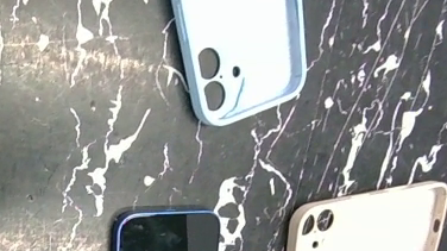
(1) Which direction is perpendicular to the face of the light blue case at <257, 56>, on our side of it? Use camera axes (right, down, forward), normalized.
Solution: x=0.53, y=0.11, z=-0.84
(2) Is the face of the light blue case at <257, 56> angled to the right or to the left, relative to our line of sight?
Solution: to the right
